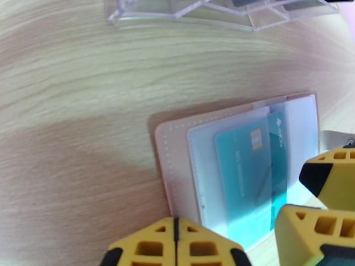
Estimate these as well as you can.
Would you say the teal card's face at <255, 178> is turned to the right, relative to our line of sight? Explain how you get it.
Normal (right, down, forward): [0.40, 0.04, -0.91]
Result: yep
